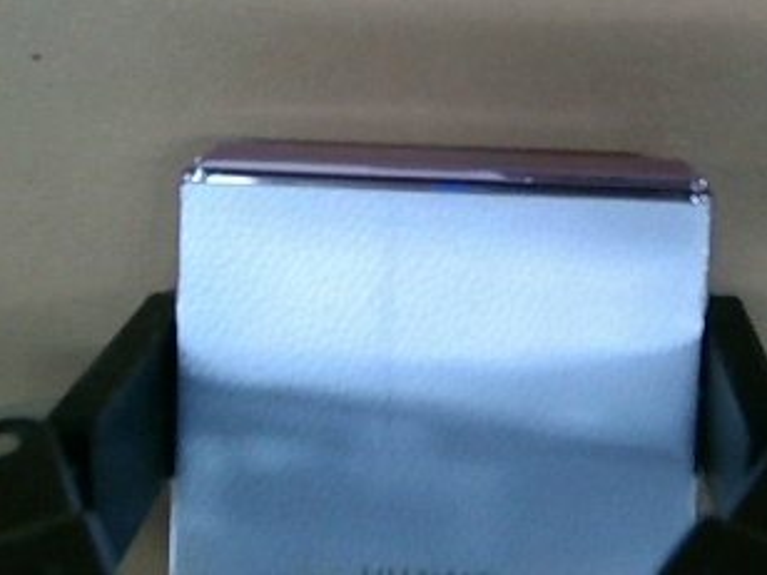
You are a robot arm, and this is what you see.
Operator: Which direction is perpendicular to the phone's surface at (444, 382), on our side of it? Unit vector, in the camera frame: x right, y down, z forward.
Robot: (-0.13, 0.36, -0.93)
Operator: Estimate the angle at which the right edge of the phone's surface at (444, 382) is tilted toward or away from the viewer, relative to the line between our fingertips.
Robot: 0°
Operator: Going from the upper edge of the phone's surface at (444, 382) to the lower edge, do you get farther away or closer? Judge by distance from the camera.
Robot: Farther away
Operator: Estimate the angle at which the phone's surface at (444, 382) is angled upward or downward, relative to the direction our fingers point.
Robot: 3° up
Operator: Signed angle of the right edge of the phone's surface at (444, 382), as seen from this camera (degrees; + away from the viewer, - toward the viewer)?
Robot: -4
